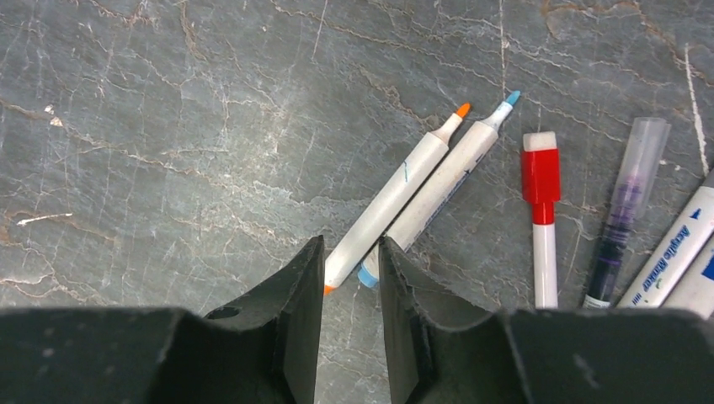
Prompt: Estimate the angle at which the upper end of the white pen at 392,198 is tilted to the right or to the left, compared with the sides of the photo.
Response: right by 39 degrees

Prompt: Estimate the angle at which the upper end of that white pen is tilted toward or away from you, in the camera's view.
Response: toward by 7 degrees

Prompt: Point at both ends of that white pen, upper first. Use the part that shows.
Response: 468,104 and 319,288

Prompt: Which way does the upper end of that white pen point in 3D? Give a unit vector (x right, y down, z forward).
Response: [0.61, -0.77, -0.17]

